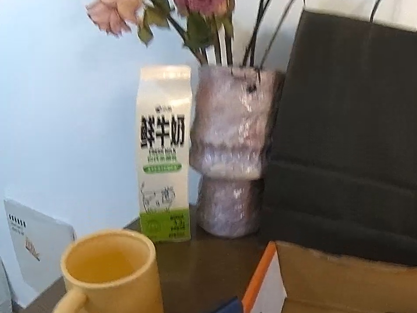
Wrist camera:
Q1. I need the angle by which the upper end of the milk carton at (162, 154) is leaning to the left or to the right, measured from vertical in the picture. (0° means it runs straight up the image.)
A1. 1° right

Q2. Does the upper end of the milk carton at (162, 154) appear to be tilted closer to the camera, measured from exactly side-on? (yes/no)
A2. Yes

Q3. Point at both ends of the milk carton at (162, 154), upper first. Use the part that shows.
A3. (168, 65) and (165, 243)

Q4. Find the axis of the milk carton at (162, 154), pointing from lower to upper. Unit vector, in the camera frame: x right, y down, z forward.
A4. x=0.04, y=-0.98, z=-0.22

